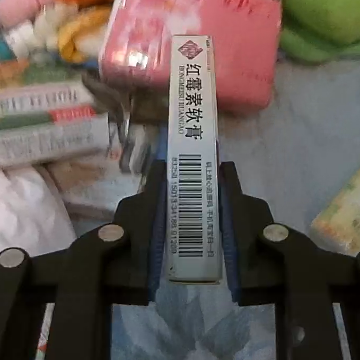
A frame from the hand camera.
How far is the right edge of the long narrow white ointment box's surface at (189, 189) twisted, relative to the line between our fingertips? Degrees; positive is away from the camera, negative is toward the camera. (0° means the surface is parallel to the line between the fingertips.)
-1
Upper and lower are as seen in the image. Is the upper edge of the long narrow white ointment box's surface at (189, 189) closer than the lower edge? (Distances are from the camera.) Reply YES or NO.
NO
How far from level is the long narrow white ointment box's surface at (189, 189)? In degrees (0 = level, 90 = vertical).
15 degrees
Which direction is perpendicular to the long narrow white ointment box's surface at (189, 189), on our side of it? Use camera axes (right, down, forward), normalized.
x=-0.03, y=-0.23, z=-0.97
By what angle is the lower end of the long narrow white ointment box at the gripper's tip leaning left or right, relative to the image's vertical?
0 degrees
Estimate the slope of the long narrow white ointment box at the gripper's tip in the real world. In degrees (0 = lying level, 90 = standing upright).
13 degrees
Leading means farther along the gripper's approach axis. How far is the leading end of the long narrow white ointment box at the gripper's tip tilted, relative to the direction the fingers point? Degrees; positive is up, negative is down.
43
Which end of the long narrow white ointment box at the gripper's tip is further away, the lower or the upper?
upper
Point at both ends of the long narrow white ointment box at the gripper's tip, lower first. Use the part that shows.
(193, 284) and (191, 34)
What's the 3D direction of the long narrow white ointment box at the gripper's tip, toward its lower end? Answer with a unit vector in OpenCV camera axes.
x=-0.01, y=0.97, z=-0.26
